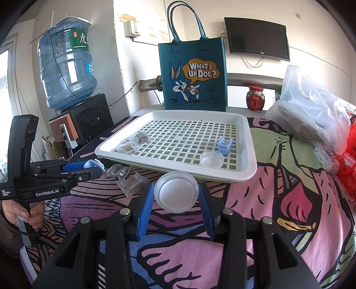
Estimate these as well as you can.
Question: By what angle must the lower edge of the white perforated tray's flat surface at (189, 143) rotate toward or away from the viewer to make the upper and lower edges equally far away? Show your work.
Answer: Normal (right, down, forward): x=-0.11, y=-0.85, z=-0.51
Result: Turn it 59° away from the viewer

